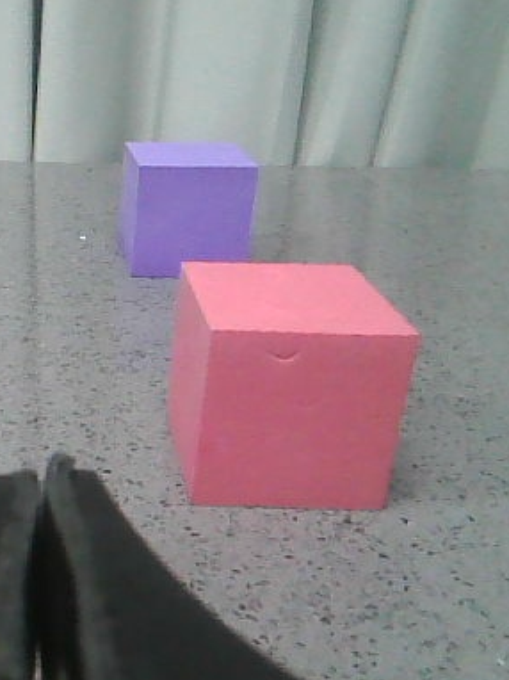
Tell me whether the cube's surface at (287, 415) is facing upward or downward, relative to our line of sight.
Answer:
Downward.
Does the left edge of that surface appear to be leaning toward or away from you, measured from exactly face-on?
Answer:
Toward me.
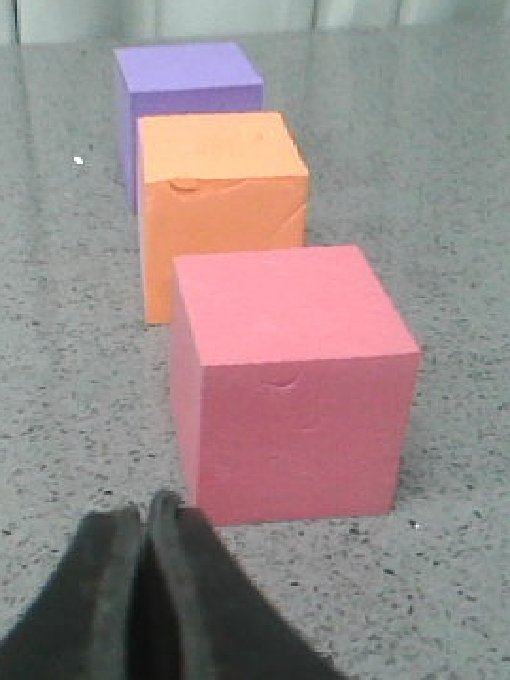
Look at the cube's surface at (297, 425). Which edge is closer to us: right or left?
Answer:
The left edge.
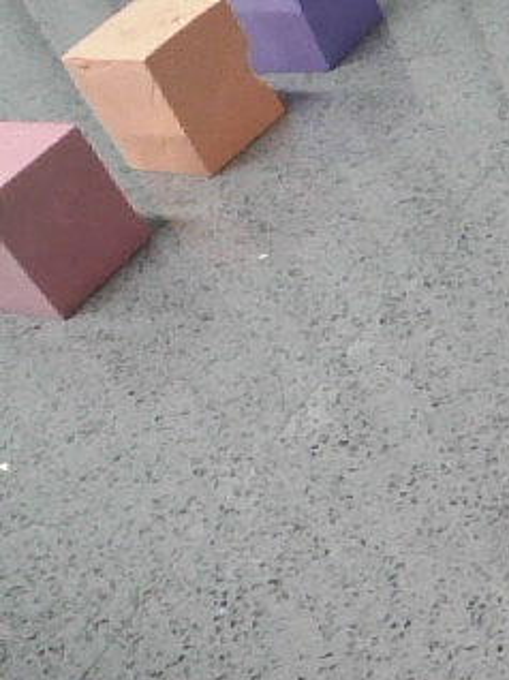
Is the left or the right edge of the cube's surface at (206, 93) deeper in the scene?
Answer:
The right edge.
